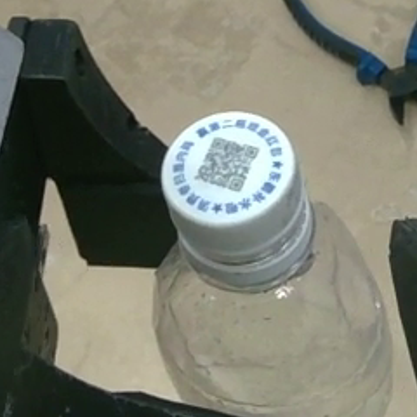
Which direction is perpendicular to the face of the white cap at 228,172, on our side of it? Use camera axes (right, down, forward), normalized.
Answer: [-0.30, -0.43, -0.85]
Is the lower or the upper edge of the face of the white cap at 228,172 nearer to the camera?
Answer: The lower edge
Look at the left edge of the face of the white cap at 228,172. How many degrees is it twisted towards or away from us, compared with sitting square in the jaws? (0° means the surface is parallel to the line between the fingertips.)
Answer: Away from us by 17°
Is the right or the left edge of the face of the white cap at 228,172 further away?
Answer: The left edge
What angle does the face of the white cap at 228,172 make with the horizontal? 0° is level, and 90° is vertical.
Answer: 6°
